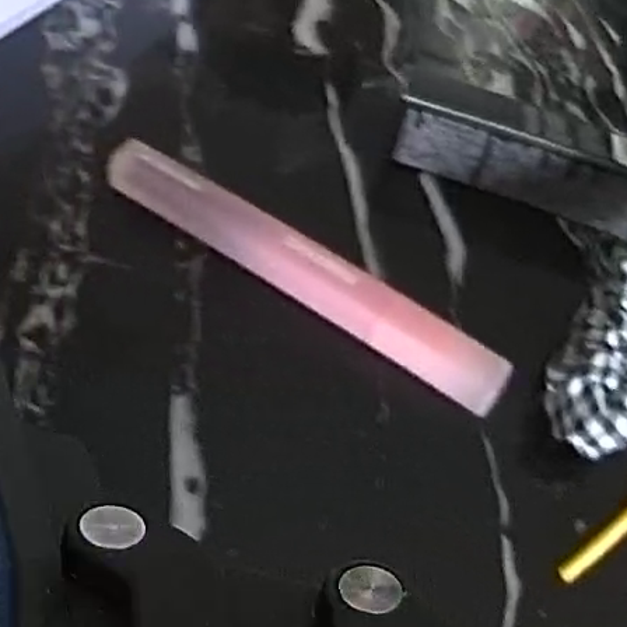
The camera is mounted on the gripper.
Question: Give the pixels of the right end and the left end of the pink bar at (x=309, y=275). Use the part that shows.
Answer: (x=501, y=397) and (x=112, y=157)

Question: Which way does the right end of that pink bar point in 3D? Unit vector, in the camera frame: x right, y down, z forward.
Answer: x=0.84, y=0.52, z=-0.14

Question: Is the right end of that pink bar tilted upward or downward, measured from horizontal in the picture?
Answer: Downward

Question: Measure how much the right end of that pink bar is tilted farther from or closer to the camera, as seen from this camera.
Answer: 10 deg closer to the camera

